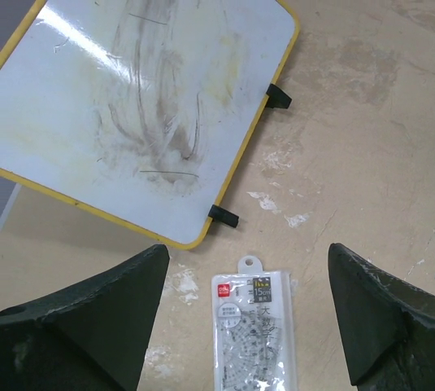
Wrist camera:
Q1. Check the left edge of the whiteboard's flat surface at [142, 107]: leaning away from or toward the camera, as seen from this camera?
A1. Toward the camera

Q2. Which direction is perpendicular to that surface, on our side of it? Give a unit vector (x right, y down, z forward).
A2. x=0.37, y=0.01, z=-0.93

